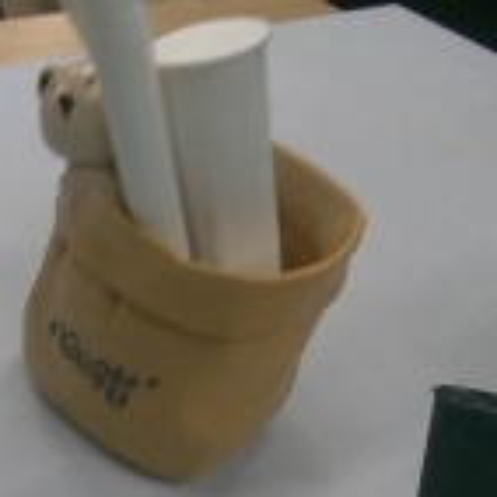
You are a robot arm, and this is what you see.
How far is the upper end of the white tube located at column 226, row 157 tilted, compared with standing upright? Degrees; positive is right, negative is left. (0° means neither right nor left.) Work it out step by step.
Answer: Ends: upper column 203, row 23; lower column 246, row 280
Axis, lower to upper (right, down, forward): x=-0.16, y=-0.89, z=-0.43
Up: x=0.25, y=-0.81, z=-0.53
Result: -25
